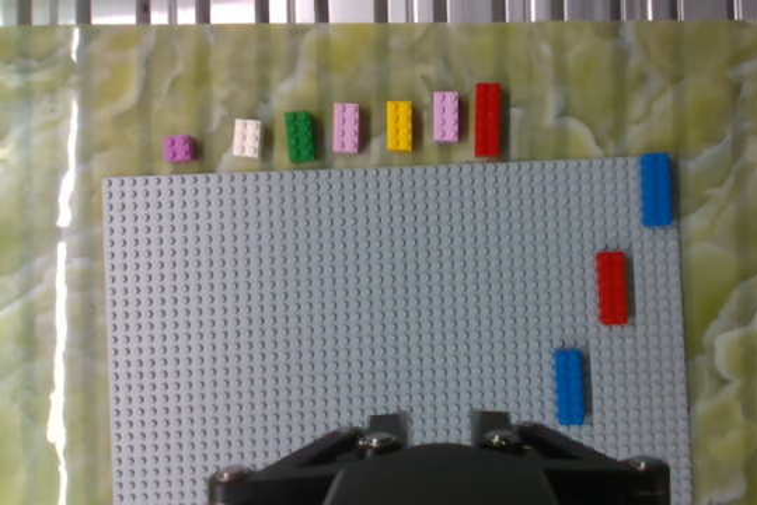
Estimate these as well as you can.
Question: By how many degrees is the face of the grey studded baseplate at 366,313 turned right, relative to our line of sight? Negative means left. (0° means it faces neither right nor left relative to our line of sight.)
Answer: -7

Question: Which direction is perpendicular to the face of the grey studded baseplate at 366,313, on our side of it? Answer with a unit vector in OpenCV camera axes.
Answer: x=-0.10, y=-0.02, z=-0.99

